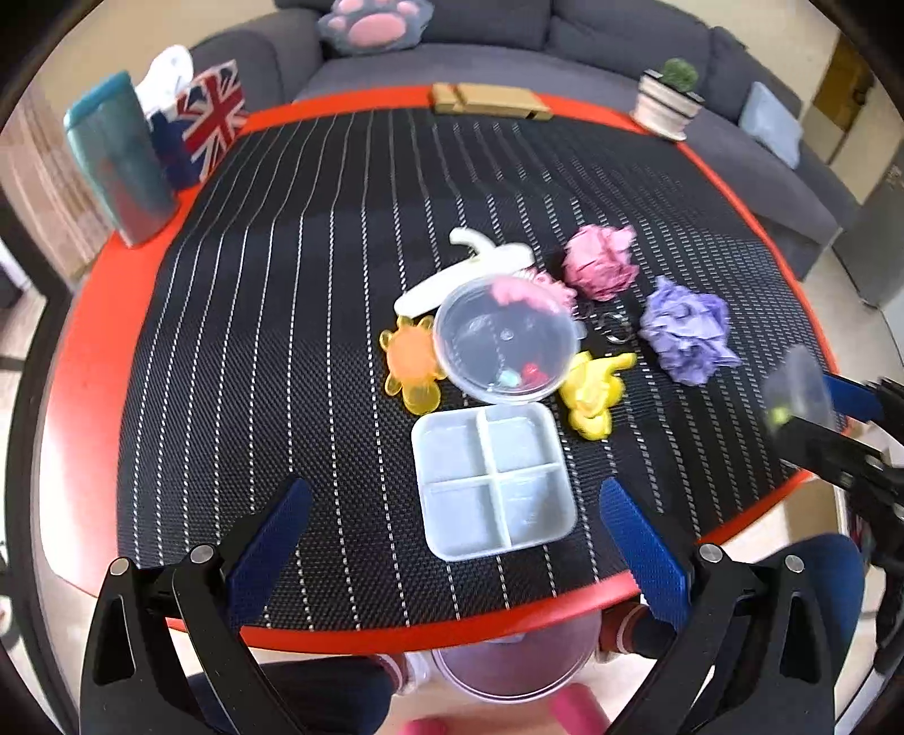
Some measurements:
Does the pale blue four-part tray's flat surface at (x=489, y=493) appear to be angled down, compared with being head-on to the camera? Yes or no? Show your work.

Normal (right, down, forward): (0.01, -0.51, -0.86)
Result: No.

